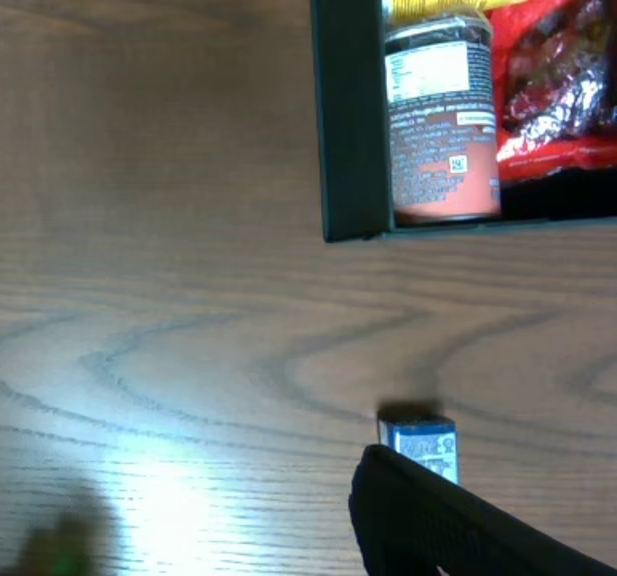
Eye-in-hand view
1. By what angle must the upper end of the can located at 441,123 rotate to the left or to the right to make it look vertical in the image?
turn it right by 3 degrees
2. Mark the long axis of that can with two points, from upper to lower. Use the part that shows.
436,16 and 445,222
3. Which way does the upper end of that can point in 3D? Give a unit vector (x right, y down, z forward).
[-0.05, -1.00, -0.06]
